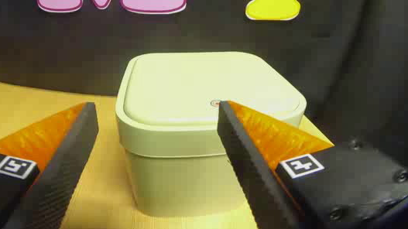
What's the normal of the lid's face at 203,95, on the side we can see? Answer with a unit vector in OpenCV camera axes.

x=0.10, y=-0.79, z=-0.61

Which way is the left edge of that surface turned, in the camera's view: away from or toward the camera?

Toward the camera.

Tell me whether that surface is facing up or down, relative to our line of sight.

Up.

